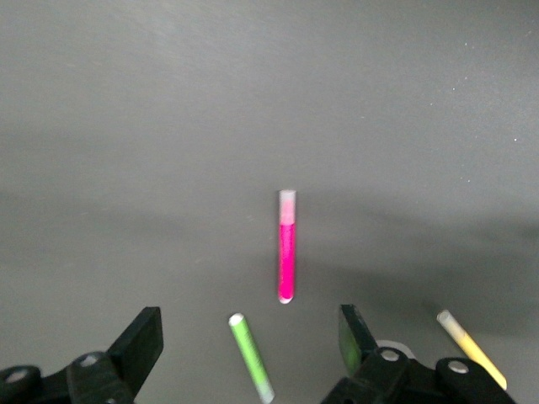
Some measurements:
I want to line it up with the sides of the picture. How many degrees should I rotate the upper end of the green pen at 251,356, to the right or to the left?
turn it to the right by 22°

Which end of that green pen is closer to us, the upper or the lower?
the upper end

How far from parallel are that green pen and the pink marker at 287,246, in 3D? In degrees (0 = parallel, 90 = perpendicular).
18°

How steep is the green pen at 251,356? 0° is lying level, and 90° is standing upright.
0°

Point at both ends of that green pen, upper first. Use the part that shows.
233,314 and 270,403

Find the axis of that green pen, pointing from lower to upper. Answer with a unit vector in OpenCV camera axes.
x=-0.31, y=-0.92, z=-0.24

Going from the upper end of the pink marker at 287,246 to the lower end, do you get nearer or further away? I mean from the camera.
further away

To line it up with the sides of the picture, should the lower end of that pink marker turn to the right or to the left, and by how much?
turn it to the right by 1°

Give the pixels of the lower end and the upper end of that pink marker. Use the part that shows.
286,303 and 288,190

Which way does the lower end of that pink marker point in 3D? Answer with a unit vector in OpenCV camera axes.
x=0.00, y=0.96, z=0.27

